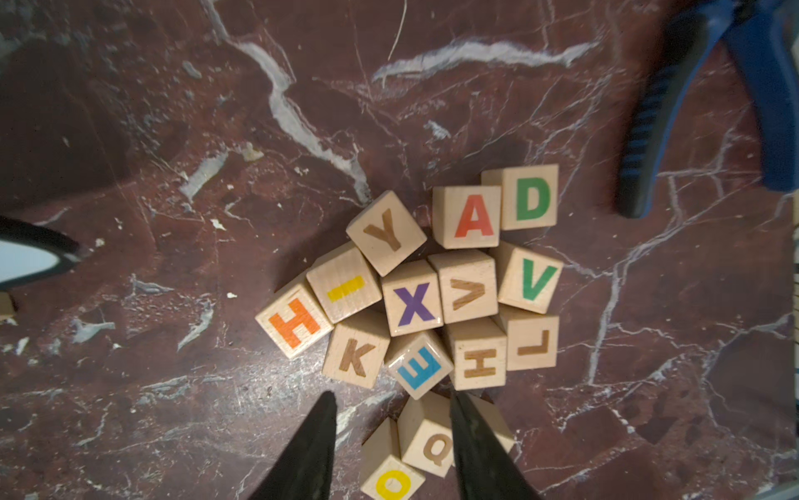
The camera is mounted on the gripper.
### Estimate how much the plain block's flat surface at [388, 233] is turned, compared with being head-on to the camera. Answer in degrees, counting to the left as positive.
-4

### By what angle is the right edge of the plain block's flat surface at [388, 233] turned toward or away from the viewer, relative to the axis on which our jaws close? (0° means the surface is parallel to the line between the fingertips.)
5 degrees away

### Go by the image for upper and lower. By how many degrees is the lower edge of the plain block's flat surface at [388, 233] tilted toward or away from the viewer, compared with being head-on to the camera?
9 degrees away

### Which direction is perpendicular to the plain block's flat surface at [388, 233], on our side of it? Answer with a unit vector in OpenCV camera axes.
x=0.11, y=0.21, z=-0.97

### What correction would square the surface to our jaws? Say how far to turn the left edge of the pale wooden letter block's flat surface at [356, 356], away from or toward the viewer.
Turn it 5 degrees away from the viewer

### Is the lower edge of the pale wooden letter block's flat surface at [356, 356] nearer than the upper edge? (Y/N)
N

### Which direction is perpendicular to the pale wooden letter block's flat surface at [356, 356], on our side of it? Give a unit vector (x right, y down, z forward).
x=0.10, y=0.21, z=-0.97

